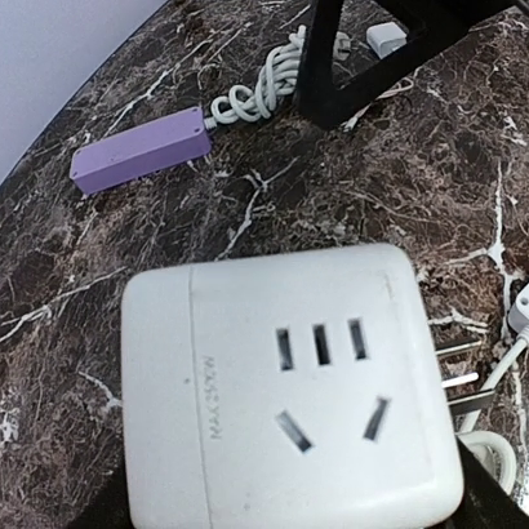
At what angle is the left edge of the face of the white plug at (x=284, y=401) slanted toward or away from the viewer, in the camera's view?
Away from the viewer by 1°
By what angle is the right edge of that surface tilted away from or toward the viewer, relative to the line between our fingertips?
Away from the viewer by 3°
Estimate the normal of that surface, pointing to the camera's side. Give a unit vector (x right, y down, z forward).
[-0.05, -0.42, -0.91]
